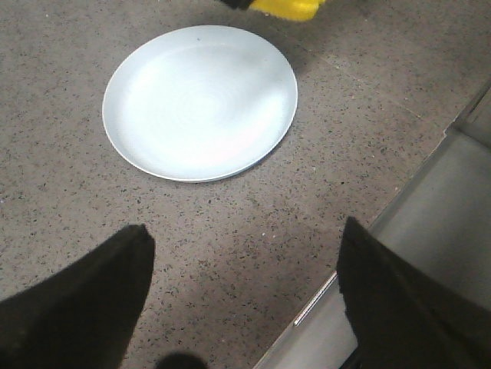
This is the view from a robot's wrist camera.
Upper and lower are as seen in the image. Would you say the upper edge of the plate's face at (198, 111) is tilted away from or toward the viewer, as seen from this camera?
away
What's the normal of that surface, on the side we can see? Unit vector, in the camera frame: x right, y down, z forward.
[-0.04, -0.44, -0.90]
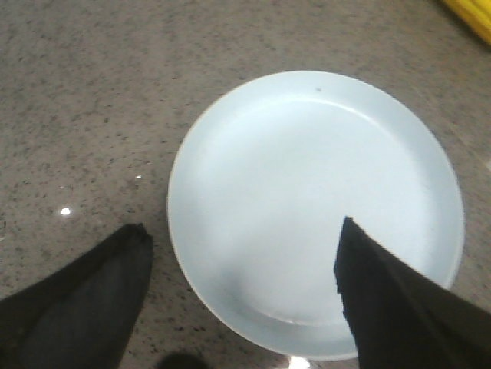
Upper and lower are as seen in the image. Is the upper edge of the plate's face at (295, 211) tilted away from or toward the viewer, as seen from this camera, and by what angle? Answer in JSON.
{"direction": "away", "degrees": 14}
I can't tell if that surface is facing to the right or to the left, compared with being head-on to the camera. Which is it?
right
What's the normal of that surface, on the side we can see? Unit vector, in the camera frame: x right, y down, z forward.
[0.14, -0.30, -0.94]
